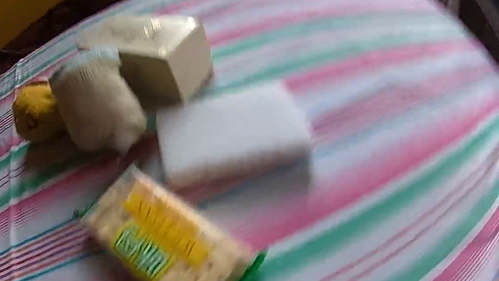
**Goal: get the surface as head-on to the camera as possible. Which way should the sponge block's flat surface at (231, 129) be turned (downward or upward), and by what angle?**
Turn it down by 38°.

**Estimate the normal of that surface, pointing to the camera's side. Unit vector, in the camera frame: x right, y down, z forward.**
(-0.01, -0.59, -0.81)

